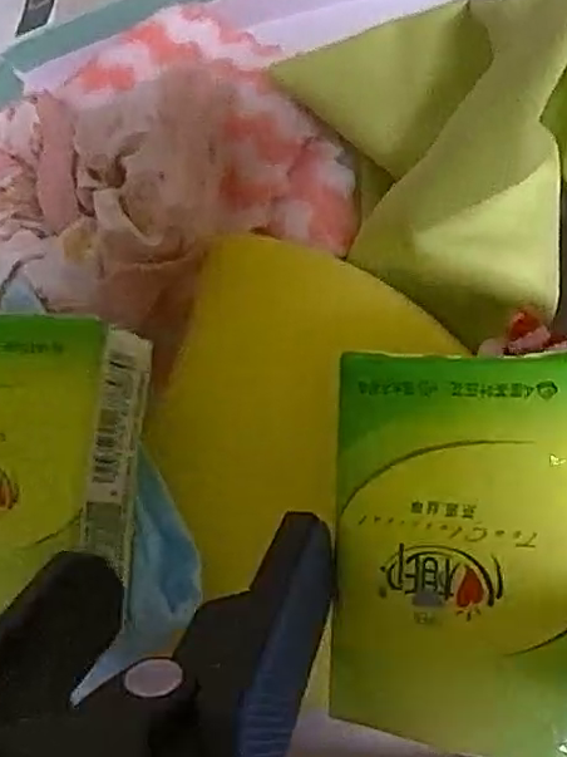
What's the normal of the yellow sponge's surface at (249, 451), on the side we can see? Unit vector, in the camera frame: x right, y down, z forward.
x=-0.52, y=0.01, z=-0.85
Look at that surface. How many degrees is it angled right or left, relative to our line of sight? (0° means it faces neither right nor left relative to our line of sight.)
left by 34 degrees
